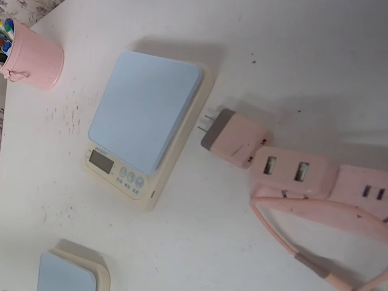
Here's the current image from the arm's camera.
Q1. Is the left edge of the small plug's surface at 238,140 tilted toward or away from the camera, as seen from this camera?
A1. Away.

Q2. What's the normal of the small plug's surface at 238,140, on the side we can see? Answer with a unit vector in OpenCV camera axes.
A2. (-0.32, -0.16, -0.93)

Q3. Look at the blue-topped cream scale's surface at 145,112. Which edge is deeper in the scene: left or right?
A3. Left.

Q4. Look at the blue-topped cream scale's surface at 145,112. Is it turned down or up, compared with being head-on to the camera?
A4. Up.

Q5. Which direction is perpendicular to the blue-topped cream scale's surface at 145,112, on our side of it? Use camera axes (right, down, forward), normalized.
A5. (-0.39, -0.18, -0.90)

